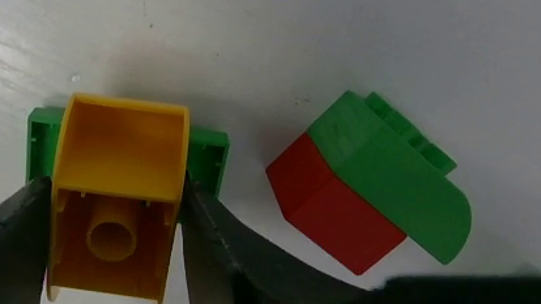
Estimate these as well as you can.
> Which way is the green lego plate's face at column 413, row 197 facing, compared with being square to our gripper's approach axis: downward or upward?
up
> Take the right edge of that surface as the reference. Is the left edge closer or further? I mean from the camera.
closer
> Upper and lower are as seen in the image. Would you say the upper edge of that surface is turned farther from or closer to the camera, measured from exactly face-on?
closer
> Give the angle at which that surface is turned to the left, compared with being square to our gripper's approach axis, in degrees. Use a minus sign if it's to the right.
3
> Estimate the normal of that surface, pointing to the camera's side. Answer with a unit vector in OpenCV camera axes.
x=0.19, y=0.36, z=-0.91
